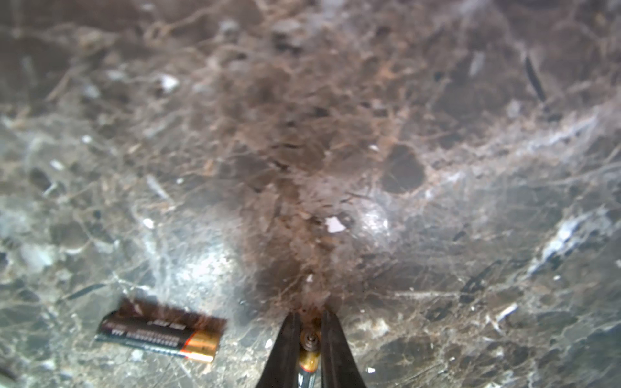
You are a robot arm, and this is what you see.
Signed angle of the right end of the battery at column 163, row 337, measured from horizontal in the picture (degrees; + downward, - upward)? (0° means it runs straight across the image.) 13
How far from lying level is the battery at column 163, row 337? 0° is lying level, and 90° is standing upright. 1°
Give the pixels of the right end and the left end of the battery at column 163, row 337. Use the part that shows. column 216, row 349 and column 99, row 323
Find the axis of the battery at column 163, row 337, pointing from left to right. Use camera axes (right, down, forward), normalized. [0.93, 0.32, 0.17]
